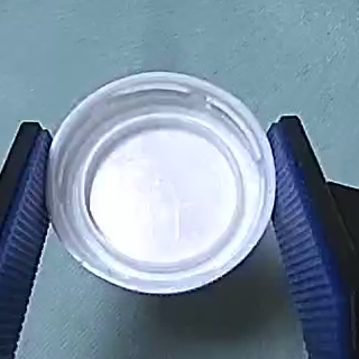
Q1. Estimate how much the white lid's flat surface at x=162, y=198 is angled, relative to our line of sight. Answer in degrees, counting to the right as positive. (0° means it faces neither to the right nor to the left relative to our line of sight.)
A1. 0

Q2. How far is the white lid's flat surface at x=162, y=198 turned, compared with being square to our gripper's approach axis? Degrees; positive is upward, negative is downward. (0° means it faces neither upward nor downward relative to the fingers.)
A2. 44

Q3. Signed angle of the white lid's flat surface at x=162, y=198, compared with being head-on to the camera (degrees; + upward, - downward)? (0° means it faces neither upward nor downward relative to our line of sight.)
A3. 10

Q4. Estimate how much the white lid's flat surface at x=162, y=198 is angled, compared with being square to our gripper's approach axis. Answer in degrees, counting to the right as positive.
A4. -1

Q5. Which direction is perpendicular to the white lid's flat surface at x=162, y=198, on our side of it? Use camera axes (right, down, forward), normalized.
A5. x=0.02, y=-0.20, z=-0.98

